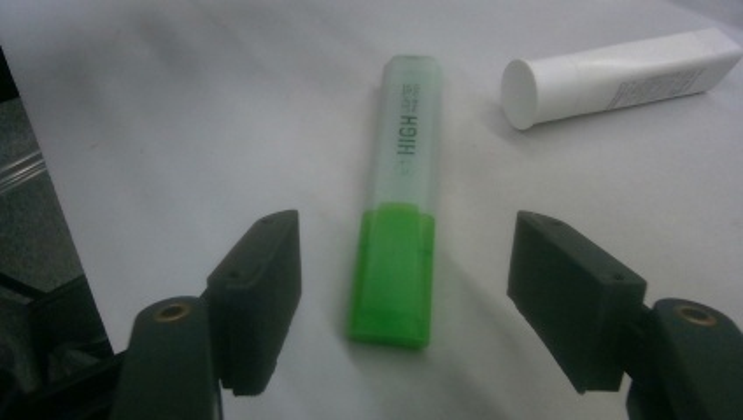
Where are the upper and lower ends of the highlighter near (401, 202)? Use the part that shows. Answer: (416, 56) and (385, 346)
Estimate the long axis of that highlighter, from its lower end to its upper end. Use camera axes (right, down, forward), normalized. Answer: [0.13, -0.85, 0.50]
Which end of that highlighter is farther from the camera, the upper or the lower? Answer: Upper.
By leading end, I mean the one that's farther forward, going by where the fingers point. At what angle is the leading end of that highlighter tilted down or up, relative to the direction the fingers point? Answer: Up by 42°.
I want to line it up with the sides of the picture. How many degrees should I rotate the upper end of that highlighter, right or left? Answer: Turn it left by 6°.
